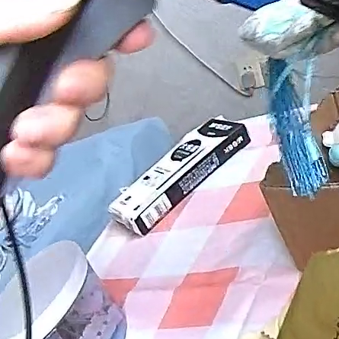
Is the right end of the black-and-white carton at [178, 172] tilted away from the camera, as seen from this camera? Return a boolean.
True
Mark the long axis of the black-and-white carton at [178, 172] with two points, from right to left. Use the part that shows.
[240, 118] and [119, 230]
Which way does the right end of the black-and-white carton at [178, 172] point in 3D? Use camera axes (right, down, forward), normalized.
(0.72, -0.58, 0.37)
